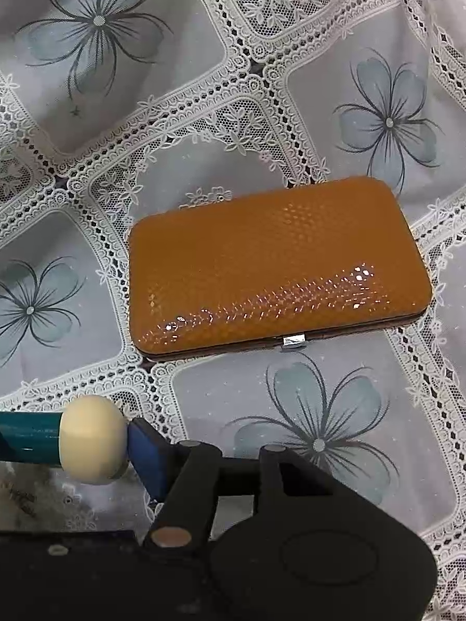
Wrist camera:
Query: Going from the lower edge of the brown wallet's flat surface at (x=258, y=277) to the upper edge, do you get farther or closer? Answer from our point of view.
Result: Farther.
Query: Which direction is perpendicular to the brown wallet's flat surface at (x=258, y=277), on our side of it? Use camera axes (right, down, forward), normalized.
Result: (-0.11, -0.40, -0.91)
